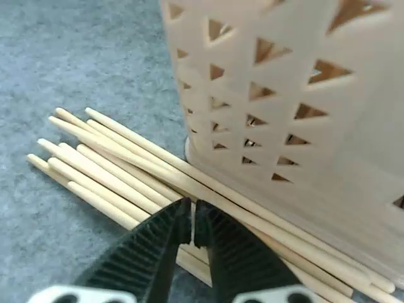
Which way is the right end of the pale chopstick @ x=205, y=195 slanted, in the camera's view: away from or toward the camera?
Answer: Toward.
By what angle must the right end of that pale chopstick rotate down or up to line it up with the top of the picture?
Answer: Turn it up by 27°.
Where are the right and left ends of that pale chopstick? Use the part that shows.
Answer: x=370, y=280 and x=50, y=116
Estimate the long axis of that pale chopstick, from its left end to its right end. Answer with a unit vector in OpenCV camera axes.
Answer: (0.87, 0.41, -0.27)
